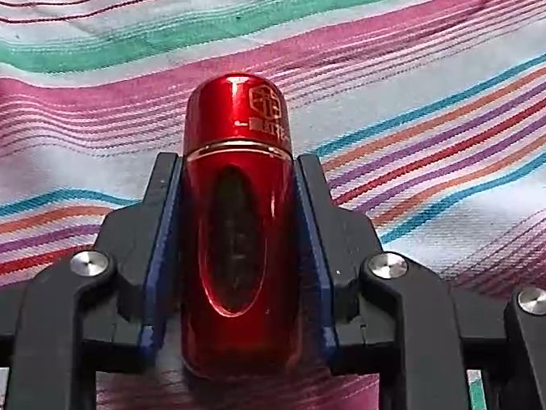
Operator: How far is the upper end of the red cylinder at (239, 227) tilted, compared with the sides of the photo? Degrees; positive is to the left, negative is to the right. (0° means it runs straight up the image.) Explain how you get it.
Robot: Ends: upper (234, 74); lower (245, 378)
Result: 2
